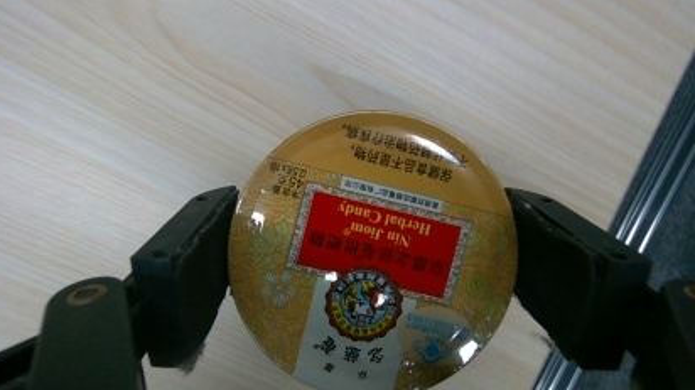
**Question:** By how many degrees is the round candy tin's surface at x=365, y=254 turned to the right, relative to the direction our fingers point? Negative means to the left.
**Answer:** 1

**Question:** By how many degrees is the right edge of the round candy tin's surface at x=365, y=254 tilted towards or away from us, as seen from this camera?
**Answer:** Away by 6 degrees.

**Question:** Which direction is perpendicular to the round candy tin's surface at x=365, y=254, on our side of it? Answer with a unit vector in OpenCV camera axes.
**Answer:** [0.06, 0.04, -1.00]

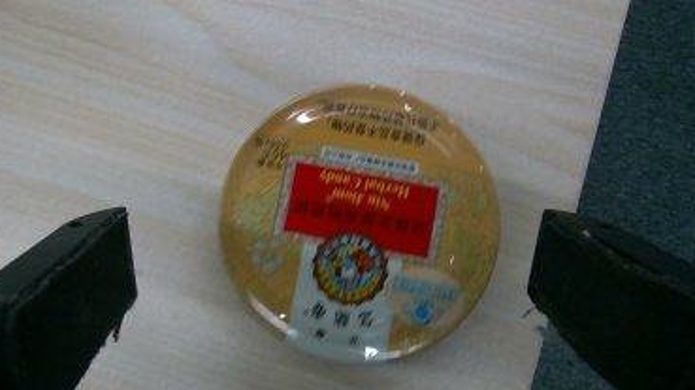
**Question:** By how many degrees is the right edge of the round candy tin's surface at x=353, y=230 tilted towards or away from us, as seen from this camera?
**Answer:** Away by 2 degrees.

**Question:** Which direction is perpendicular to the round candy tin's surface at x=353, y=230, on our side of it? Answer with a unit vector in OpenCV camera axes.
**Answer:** [0.03, -0.06, -1.00]

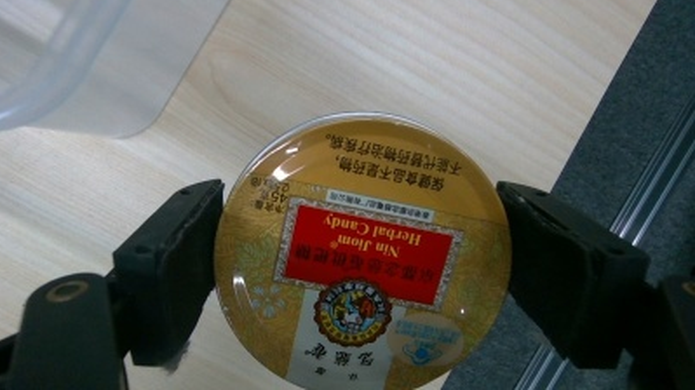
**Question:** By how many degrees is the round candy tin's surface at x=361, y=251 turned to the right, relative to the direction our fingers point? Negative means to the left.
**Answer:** 1

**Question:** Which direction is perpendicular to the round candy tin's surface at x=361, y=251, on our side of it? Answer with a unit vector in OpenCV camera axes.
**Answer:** [0.09, 0.16, -0.98]

